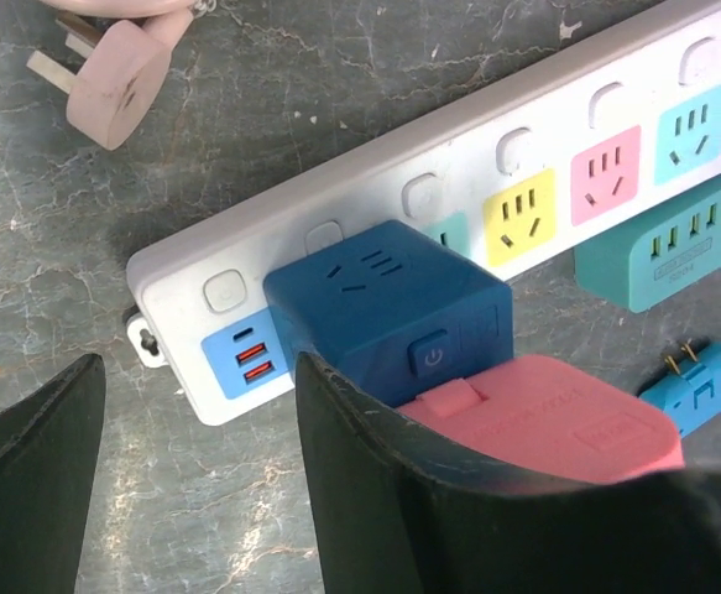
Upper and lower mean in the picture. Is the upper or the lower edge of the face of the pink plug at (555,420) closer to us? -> the lower edge
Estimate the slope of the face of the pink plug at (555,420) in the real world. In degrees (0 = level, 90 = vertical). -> 80°
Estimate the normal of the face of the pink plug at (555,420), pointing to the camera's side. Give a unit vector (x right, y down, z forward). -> [-0.20, -0.89, -0.41]
